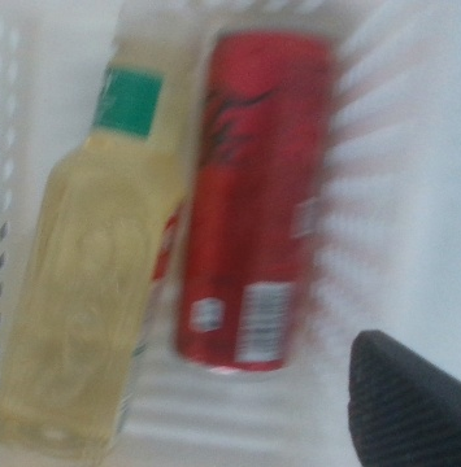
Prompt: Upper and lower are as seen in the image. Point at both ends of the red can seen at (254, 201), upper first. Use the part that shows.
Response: (273, 25) and (236, 370)

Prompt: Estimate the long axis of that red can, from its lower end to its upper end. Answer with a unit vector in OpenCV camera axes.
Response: x=0.10, y=-0.98, z=-0.15

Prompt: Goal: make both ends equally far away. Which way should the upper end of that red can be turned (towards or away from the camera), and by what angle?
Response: Turn it away from the camera by 6 degrees.

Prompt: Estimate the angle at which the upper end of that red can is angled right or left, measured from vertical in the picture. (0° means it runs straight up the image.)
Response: Right by 6 degrees.

